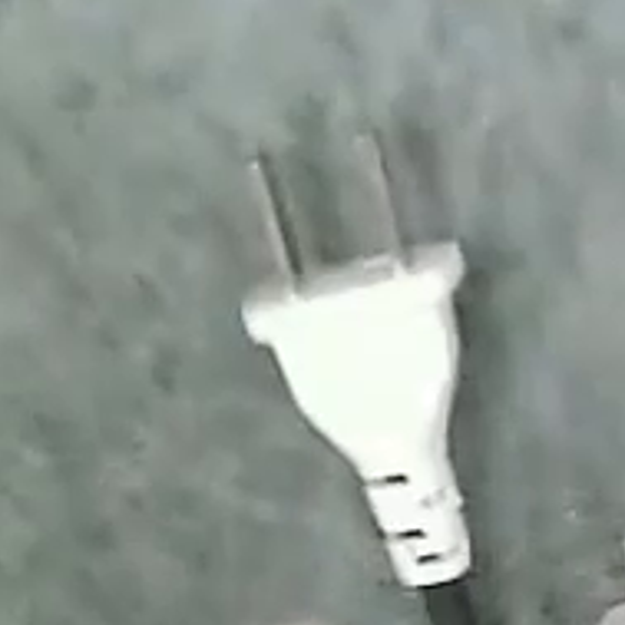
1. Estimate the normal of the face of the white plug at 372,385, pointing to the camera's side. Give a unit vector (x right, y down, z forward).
[-0.08, 0.32, -0.94]
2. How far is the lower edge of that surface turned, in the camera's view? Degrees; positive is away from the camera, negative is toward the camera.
21
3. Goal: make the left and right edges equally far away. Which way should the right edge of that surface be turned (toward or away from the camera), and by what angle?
turn it 3 deg away from the camera
